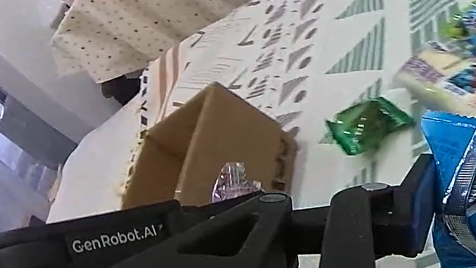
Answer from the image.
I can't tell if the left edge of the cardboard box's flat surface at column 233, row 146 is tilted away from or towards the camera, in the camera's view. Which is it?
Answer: towards the camera
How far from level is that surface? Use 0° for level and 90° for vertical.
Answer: 86 degrees
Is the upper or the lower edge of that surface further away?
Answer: the upper edge
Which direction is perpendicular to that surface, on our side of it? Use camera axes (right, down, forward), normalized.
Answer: (0.51, -0.36, -0.78)
